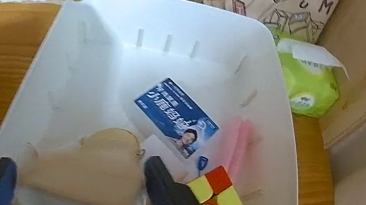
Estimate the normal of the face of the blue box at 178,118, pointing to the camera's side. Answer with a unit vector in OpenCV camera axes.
[0.27, -0.52, -0.81]

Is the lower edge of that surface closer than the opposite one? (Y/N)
Y

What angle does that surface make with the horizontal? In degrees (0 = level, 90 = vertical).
0°

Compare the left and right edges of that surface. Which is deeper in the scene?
right

